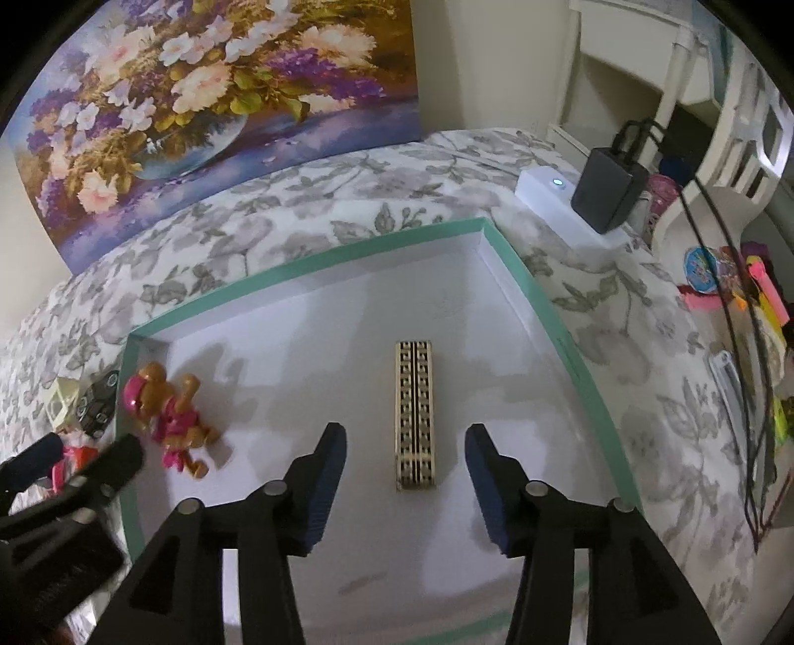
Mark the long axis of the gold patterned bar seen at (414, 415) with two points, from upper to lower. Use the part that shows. (414, 340) and (414, 489)
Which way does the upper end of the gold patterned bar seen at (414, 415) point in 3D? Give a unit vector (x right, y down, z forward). [0.02, -0.84, 0.54]
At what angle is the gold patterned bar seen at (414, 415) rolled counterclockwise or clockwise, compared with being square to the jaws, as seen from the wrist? 1° clockwise
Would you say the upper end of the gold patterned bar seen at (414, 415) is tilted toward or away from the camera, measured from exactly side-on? away
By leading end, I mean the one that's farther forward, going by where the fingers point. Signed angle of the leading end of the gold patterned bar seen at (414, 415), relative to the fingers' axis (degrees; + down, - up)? -48
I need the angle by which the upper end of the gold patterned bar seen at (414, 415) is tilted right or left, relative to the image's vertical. 0°
